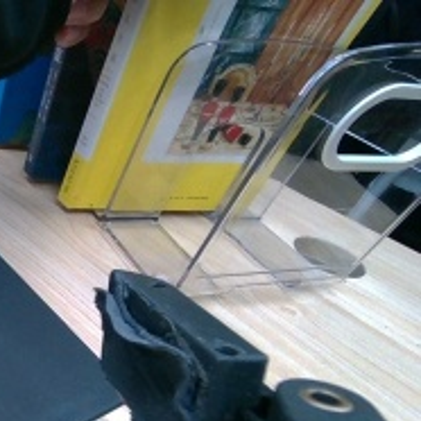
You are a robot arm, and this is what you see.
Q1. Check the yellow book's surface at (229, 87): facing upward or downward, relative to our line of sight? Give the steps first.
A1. Normal (right, down, forward): [0.53, 0.59, -0.61]
Result: downward

